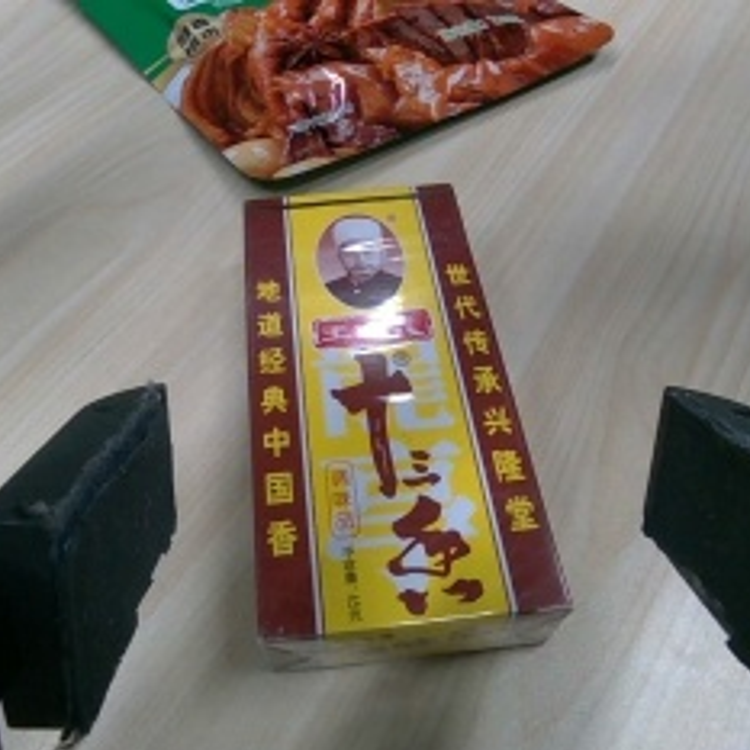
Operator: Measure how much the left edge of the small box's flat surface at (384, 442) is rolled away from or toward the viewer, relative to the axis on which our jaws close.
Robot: 0 degrees
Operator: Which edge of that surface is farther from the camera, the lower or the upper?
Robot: the upper edge
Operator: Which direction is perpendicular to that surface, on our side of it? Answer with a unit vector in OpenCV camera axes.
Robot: (0.02, -0.58, -0.81)
